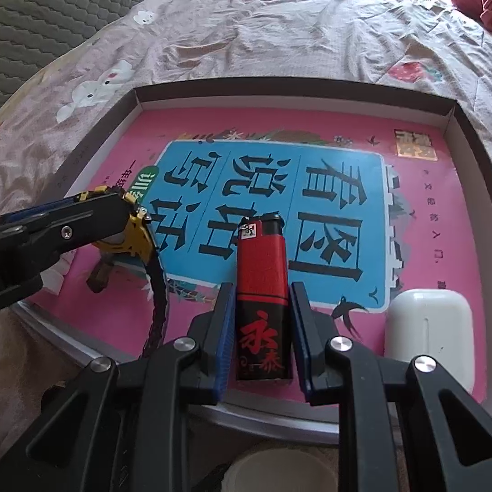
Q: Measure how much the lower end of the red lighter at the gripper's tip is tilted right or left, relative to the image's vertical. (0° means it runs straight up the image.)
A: 1° right.
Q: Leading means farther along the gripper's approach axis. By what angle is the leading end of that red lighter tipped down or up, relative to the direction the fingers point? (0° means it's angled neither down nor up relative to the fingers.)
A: 38° up.
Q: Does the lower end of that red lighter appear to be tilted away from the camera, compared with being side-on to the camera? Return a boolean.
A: False
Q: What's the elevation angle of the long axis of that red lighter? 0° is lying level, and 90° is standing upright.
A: 3°.
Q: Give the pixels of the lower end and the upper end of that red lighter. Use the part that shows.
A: (x=263, y=381) and (x=261, y=212)
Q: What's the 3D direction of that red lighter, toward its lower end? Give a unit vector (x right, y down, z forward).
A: x=-0.02, y=0.85, z=-0.53
